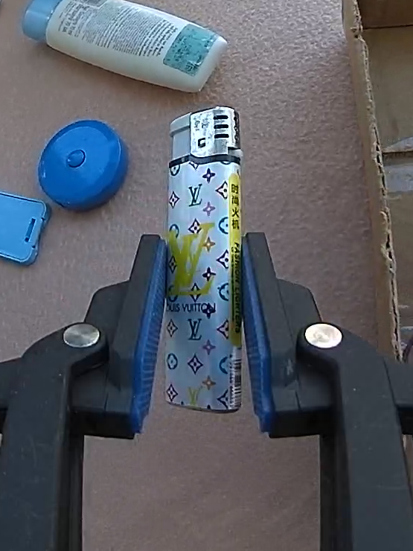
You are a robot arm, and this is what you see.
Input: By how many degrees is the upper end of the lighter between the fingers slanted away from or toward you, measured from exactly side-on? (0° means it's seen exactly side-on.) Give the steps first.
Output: Ends: upper x=207, y=105; lower x=201, y=412
Axis, lower to upper (right, down, forward): x=0.02, y=-1.00, z=0.02
Result: Away from me by 3°.
